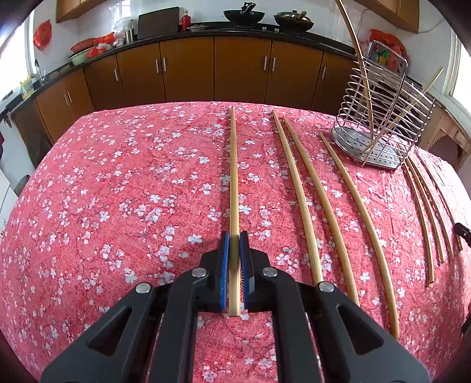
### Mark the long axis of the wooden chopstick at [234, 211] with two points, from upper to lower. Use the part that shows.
[233, 106] and [235, 315]

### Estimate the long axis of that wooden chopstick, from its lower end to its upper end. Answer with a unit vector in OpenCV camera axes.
(-0.01, -0.77, 0.64)

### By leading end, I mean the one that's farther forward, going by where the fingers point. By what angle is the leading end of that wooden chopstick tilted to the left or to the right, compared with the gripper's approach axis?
0 degrees.

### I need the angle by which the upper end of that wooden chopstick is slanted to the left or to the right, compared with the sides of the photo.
0 degrees.

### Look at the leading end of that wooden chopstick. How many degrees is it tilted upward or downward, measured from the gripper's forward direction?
Up by 35 degrees.

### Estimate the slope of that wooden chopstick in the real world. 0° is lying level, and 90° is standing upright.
1 degree.

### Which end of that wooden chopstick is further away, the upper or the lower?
Upper.

